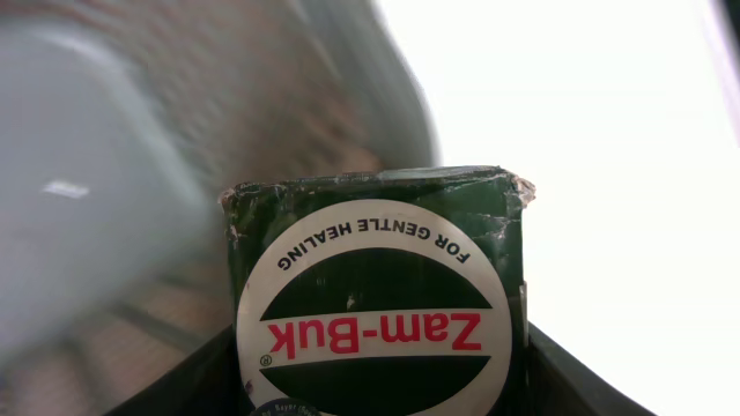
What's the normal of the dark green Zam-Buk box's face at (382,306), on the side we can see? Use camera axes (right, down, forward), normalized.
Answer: (-0.07, 0.00, -1.00)
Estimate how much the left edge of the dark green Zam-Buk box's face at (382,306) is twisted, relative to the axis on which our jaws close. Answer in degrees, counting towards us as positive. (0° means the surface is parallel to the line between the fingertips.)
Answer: -4
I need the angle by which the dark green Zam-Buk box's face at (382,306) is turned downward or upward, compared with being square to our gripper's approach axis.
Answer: up by 26 degrees
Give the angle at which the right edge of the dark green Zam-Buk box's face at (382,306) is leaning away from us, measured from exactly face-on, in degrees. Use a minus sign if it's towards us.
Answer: -2
